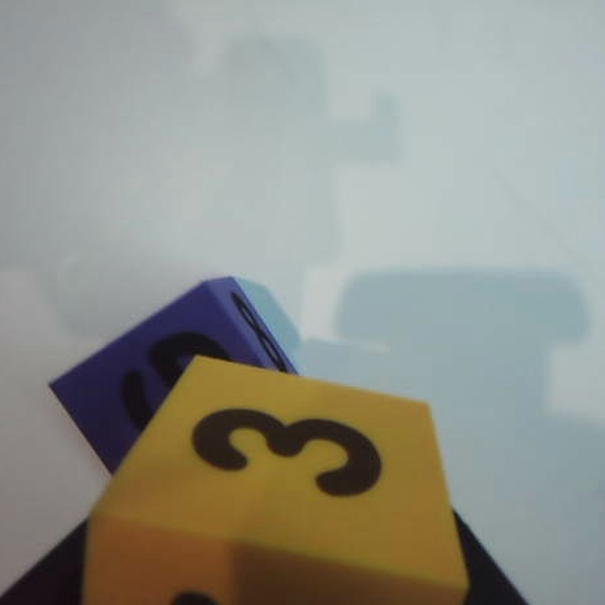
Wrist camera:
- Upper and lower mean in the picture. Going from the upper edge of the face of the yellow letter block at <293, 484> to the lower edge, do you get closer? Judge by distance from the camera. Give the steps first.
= Normal (right, down, forward): [0.13, -0.94, -0.30]
Result: yes
